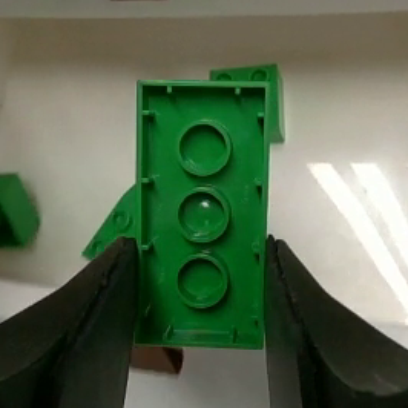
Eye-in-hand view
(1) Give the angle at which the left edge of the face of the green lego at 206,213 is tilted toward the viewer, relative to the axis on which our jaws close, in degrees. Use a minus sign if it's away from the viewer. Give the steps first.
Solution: Normal (right, down, forward): (-0.09, 0.01, -1.00)
Line between the fingertips: (1.00, 0.01, -0.04)
Result: -3
